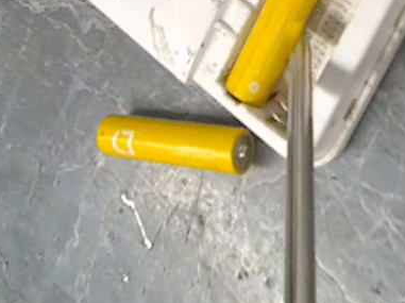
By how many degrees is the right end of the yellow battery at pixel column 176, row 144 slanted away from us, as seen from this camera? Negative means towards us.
-36
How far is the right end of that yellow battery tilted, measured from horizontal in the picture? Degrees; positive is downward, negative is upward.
8
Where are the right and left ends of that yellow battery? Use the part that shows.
column 253, row 154 and column 98, row 133
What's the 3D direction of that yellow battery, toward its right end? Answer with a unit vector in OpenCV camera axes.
x=0.82, y=0.11, z=-0.56
